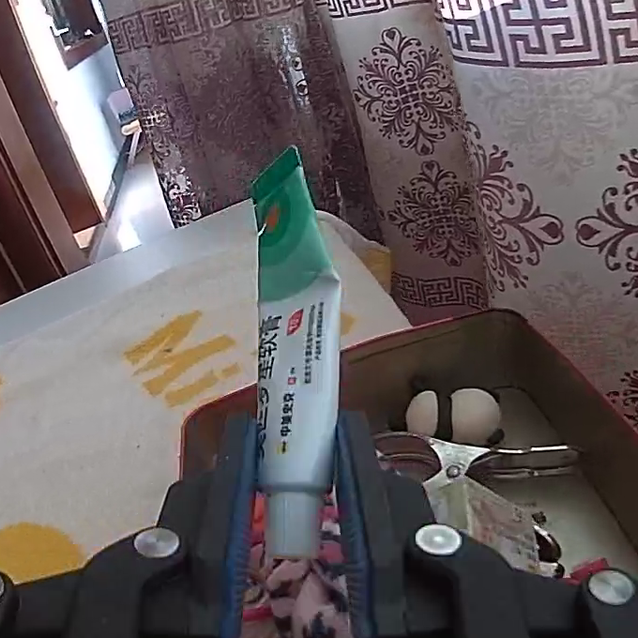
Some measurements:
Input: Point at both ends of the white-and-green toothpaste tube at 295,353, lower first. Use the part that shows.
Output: 302,558 and 287,147
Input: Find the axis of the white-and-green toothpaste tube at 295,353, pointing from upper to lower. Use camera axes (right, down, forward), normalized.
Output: [0.06, 0.82, -0.58]
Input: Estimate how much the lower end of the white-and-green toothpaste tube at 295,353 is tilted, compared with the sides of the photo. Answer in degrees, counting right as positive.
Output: 2
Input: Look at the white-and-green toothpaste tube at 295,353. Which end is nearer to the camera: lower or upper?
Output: Lower.
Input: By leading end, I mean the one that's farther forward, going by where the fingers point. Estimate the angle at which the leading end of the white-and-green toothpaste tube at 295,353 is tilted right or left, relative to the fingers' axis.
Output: Left by 2°.
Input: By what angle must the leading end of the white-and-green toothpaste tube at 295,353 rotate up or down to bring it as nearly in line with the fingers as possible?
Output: Turn it down by 36°.
